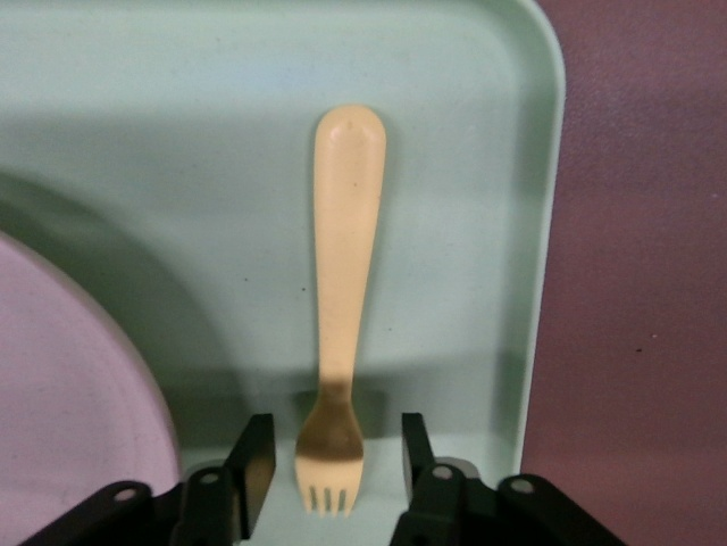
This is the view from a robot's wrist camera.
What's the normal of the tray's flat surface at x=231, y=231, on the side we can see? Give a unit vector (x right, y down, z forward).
[0.04, 0.29, -0.96]
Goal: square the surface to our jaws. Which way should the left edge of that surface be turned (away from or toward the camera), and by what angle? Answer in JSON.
{"turn": "away", "degrees": 2}
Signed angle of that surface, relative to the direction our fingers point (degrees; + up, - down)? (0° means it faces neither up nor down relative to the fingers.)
-10
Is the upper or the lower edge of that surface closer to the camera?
the upper edge
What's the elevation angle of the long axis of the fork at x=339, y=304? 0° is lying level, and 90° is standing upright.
1 degree
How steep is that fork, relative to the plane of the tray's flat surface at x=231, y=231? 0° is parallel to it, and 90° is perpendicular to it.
0 degrees
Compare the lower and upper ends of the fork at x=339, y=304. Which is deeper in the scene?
the lower end
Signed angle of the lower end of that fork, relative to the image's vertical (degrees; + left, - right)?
2
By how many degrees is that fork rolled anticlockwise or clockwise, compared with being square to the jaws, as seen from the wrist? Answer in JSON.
{"direction": "clockwise", "degrees": 4}
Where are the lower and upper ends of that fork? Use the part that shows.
x=330, y=516 and x=348, y=104
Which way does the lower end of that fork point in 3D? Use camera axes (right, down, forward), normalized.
[-0.06, 0.96, 0.29]
